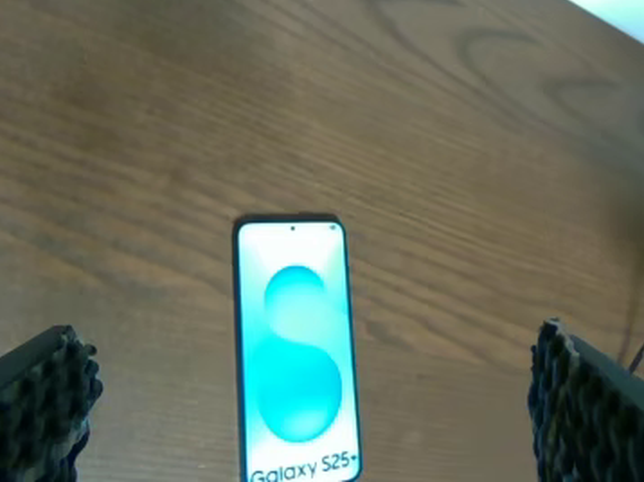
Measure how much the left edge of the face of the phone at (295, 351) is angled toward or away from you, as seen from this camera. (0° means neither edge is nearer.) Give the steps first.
Normal (right, down, forward): [0.44, -0.10, -0.89]
Result: Toward by 24°
